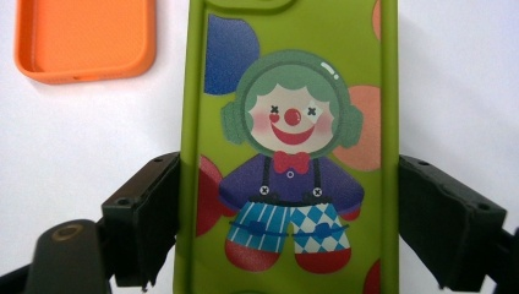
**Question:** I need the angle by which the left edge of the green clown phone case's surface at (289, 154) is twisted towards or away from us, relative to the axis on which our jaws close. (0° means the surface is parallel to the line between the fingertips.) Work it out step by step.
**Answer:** Normal (right, down, forward): (-0.02, -0.09, -1.00)
Line between the fingertips: (1.00, 0.01, 0.01)
Result: away by 1 degree

